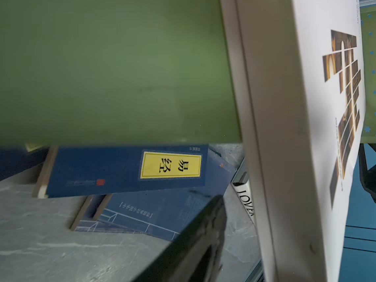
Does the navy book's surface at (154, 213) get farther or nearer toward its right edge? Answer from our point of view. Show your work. Normal (right, down, forward): x=0.67, y=0.11, z=-0.74
Result: Farther
